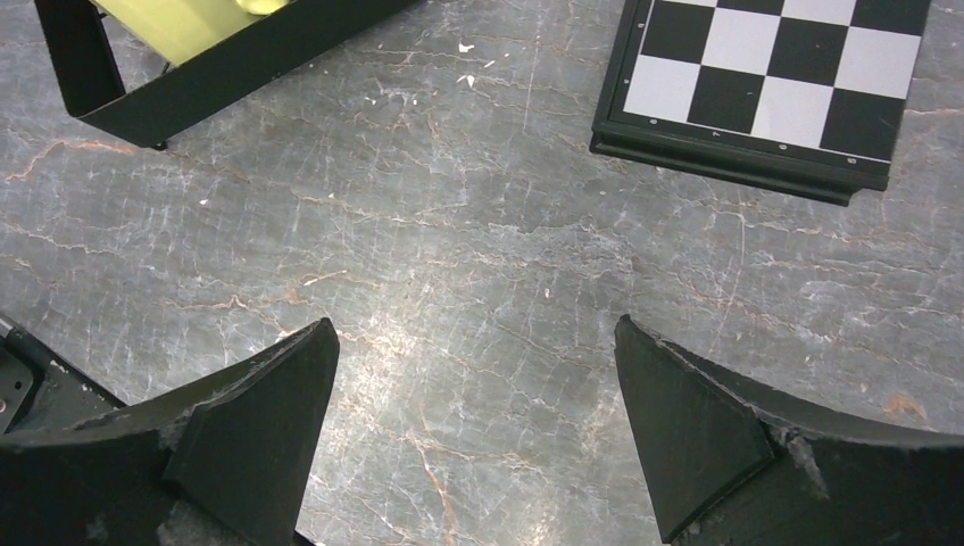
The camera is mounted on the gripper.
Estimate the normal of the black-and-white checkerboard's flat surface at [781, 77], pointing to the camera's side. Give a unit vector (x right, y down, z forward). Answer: (-0.17, -0.11, -0.98)
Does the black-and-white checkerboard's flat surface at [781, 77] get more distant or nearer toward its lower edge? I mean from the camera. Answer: Nearer
